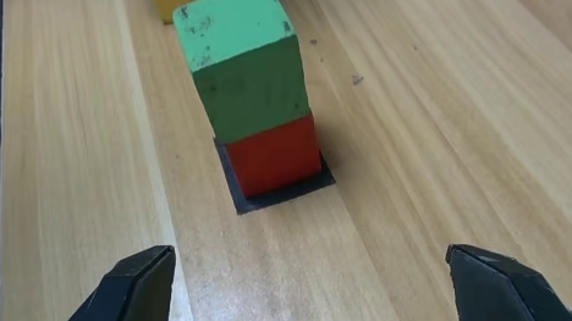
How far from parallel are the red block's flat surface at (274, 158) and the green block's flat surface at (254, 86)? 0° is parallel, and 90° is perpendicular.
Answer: 2°
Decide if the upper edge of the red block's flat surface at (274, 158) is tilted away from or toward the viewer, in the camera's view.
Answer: toward
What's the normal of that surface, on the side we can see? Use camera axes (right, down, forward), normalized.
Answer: (0.29, 0.66, -0.70)
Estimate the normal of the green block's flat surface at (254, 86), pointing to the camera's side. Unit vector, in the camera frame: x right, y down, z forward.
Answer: (0.28, 0.68, -0.67)
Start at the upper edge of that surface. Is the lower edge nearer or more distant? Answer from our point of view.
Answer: more distant
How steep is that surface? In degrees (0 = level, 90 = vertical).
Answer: 89°
